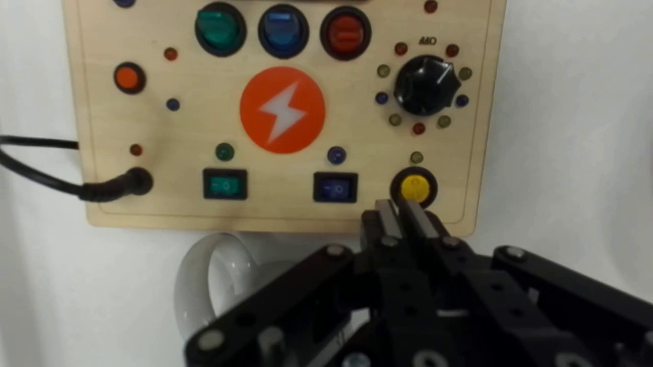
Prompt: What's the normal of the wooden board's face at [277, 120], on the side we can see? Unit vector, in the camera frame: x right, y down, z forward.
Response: [-0.01, 0.23, -0.97]

